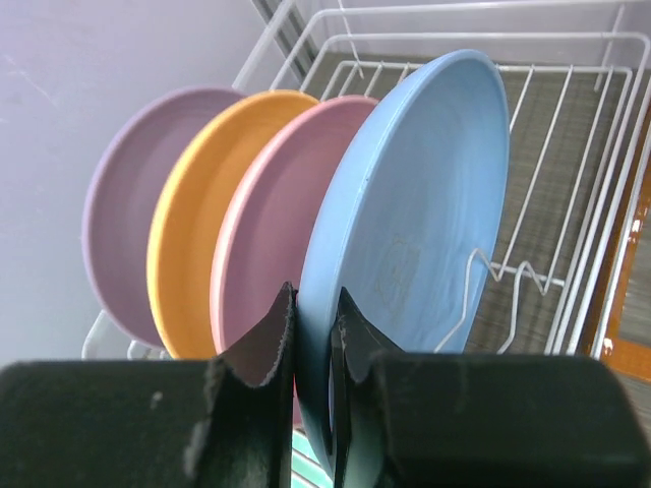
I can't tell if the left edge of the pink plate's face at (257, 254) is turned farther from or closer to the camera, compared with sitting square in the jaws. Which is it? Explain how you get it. Normal (right, down, forward): x=0.85, y=0.17, z=-0.51
Line between the fingertips: x=1.00, y=0.00, z=0.01
Result: Closer.
